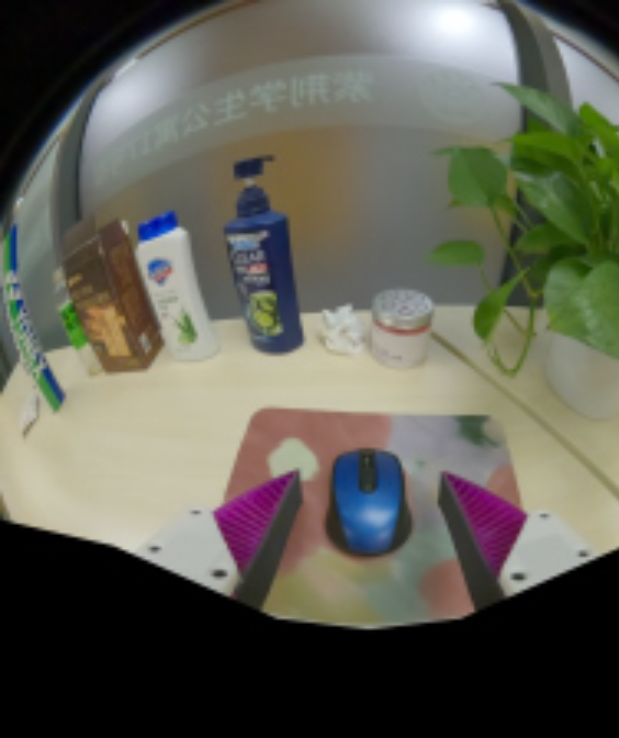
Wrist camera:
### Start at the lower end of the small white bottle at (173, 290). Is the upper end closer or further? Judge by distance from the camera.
closer

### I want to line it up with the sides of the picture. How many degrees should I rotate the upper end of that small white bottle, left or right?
turn it right by 17 degrees

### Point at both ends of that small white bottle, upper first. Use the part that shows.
(155, 218) and (199, 362)

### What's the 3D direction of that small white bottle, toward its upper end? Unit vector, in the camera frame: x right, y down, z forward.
[-0.13, -0.75, -0.64]

